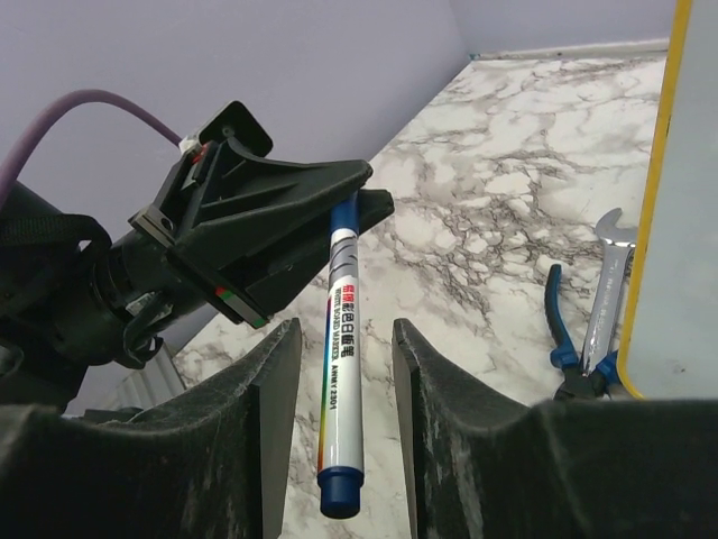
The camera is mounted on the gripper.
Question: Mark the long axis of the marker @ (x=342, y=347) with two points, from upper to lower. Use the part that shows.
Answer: (x=345, y=194) and (x=340, y=518)

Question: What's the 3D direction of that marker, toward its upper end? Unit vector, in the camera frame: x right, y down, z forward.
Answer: (-0.02, -0.61, 0.79)

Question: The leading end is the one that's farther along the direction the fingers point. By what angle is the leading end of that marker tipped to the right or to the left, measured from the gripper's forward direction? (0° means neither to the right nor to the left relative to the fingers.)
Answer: 1 deg to the left

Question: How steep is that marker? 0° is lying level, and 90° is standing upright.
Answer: 6 deg

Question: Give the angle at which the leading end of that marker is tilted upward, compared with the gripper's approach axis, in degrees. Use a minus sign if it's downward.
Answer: -11

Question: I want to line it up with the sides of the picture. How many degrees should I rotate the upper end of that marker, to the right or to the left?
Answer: turn it 1 deg to the left

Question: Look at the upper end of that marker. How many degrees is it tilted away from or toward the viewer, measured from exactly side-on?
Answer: 49 deg away from the viewer

